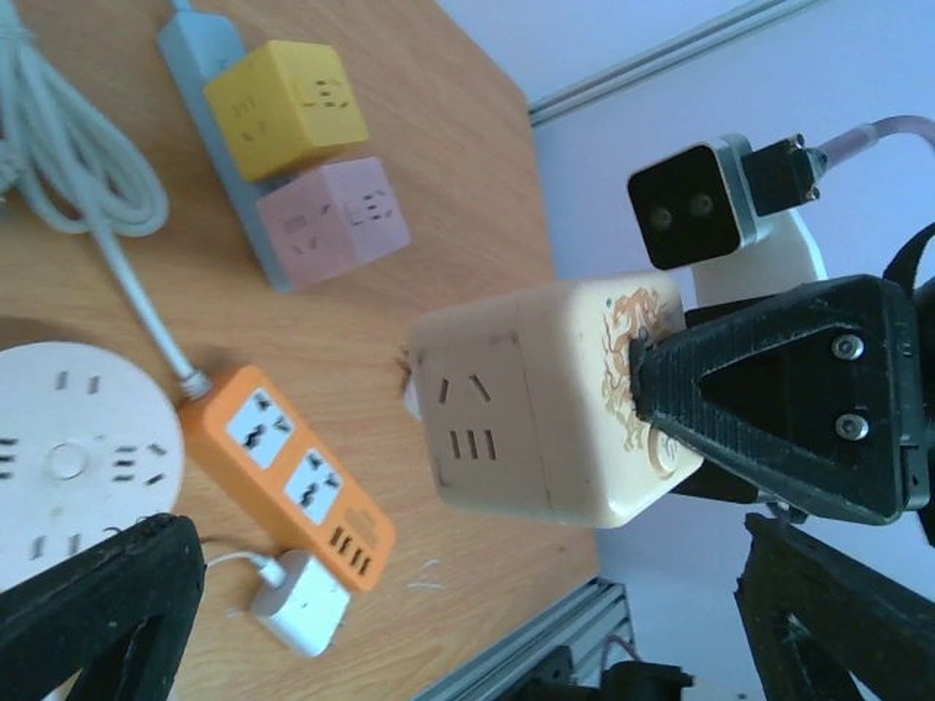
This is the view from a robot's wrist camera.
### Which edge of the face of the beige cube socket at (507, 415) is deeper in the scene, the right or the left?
the left edge

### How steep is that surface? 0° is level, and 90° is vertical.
80 degrees

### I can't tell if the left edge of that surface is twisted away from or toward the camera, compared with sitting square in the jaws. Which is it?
away from the camera

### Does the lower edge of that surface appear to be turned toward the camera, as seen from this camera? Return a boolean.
false

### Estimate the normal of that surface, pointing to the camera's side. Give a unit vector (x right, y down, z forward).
[-0.63, 0.15, -0.76]

